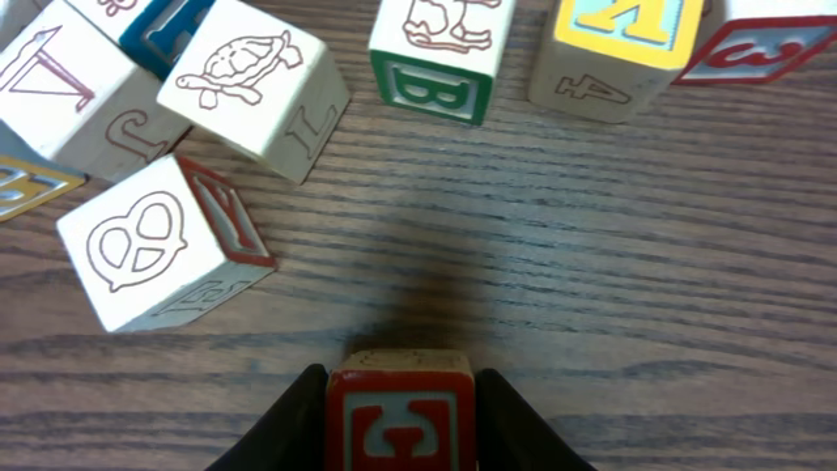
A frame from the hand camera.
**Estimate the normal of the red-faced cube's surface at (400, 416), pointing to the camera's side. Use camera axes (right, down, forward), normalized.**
[0.00, 0.00, -1.00]

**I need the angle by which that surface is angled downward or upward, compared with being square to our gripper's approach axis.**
Upward by 25 deg

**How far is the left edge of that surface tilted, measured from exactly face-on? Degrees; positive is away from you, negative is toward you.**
3

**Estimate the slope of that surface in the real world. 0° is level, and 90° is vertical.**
8 deg

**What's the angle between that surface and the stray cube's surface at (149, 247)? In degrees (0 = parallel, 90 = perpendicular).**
8 deg

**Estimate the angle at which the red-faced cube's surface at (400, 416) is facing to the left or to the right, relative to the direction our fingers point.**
0 deg

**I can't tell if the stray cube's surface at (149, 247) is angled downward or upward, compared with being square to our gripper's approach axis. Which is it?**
Upward

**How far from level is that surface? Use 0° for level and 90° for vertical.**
1 deg

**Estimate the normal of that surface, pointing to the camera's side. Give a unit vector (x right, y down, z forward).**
[-0.05, -0.12, -0.99]

